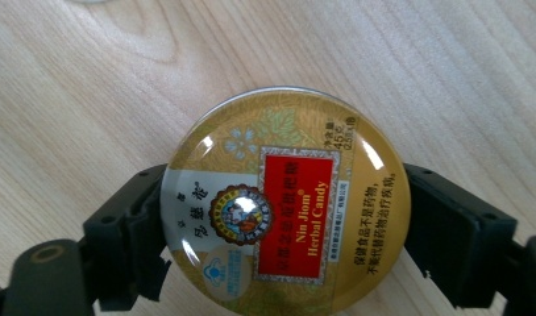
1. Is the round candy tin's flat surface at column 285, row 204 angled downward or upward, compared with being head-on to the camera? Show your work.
Normal (right, down, forward): (-0.02, 0.18, -0.98)
Result: Down
